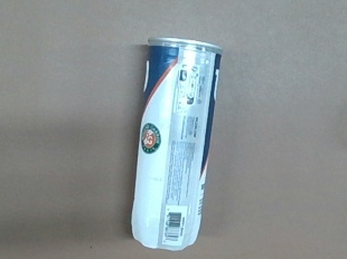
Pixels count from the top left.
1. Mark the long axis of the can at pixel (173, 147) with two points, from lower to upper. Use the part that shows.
(158, 248) and (189, 40)
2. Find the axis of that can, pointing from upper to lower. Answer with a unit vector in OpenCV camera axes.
(-0.15, 0.98, 0.11)
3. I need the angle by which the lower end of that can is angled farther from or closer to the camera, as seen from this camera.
9° farther
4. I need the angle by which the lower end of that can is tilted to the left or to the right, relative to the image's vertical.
8° left
